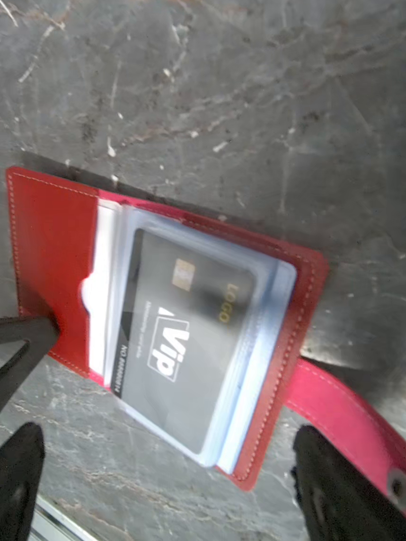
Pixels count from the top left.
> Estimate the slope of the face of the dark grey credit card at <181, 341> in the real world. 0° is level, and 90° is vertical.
1°
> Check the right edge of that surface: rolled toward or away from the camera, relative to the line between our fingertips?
toward
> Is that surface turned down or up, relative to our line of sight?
down
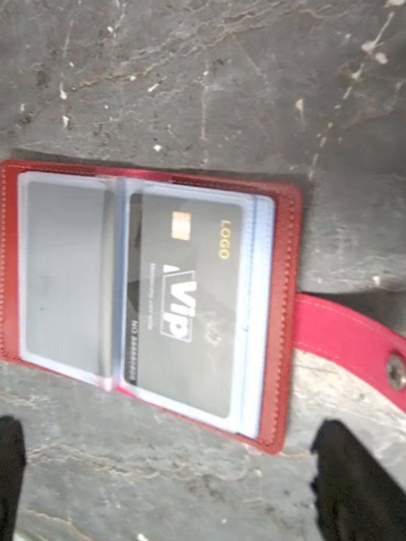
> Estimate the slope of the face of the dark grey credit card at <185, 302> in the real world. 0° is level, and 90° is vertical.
1°
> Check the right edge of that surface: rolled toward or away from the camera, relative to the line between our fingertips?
toward
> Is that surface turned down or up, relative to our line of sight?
down
